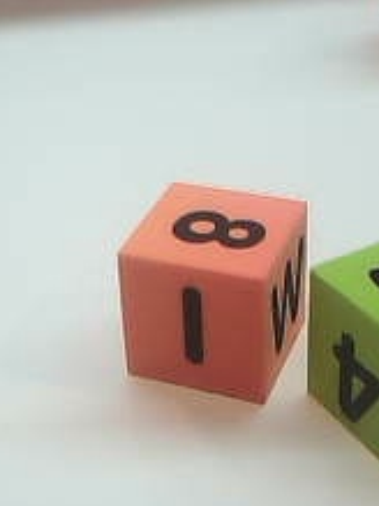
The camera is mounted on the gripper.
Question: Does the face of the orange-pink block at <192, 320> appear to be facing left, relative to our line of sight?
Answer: Yes

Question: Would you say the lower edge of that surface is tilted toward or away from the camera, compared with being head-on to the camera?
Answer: Away

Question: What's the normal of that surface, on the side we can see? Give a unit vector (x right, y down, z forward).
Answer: [-0.34, 0.51, -0.79]

